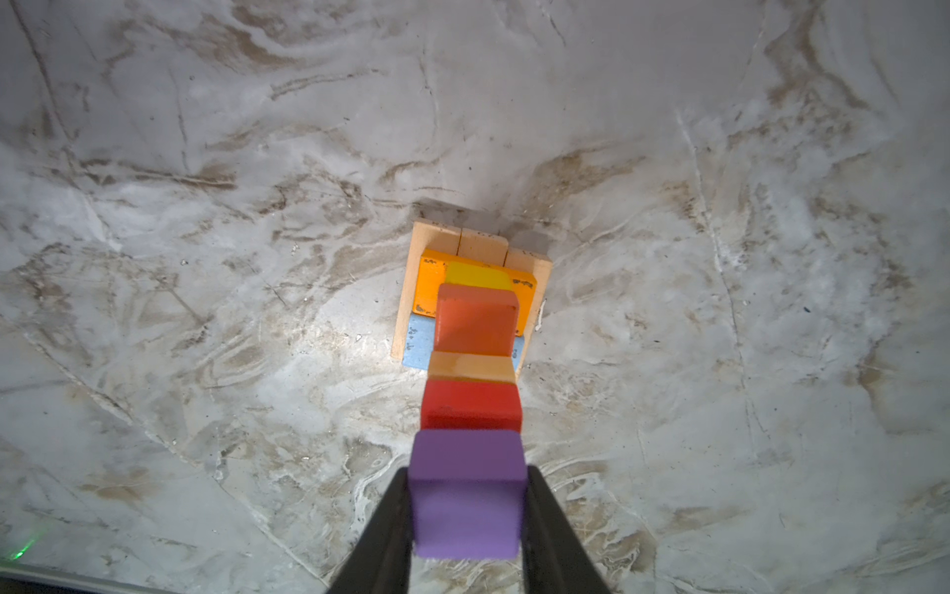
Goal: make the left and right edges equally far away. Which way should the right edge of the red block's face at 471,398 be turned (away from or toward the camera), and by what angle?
turn it 6 deg toward the camera
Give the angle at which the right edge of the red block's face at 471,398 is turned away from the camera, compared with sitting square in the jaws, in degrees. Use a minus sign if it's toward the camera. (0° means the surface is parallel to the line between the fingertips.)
4
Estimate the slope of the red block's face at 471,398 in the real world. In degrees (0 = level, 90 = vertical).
82 deg
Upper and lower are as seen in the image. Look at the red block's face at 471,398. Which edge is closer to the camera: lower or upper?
lower
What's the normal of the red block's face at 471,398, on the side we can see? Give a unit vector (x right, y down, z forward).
x=0.08, y=-0.88, z=-0.47
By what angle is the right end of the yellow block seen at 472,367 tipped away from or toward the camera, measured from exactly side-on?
4 deg away
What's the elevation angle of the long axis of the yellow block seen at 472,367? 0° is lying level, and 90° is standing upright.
1 deg
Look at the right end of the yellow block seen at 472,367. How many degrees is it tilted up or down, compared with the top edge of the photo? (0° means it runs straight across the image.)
3 deg down
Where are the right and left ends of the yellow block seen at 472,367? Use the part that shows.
515,370 and 428,364
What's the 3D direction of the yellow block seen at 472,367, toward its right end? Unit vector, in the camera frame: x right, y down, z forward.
x=1.00, y=0.06, z=0.06
